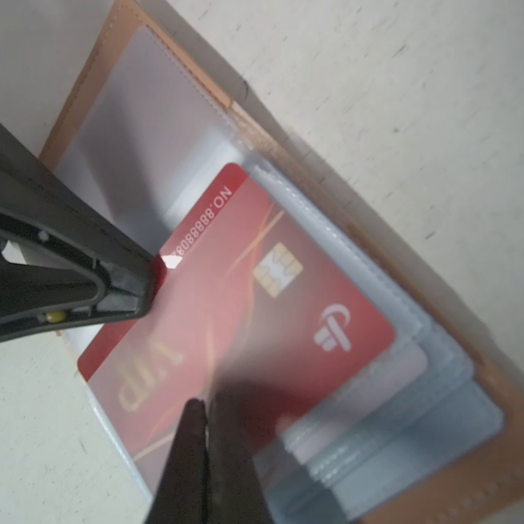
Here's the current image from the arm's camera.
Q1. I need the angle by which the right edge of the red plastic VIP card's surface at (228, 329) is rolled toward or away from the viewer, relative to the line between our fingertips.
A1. toward by 28 deg

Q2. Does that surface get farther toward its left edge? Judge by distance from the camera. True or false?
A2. true

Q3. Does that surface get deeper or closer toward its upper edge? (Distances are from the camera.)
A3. closer

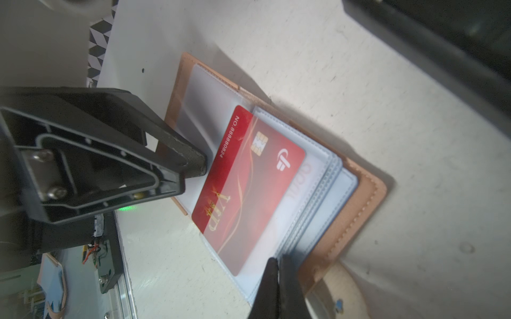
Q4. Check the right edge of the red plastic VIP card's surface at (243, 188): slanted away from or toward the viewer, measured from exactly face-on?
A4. toward

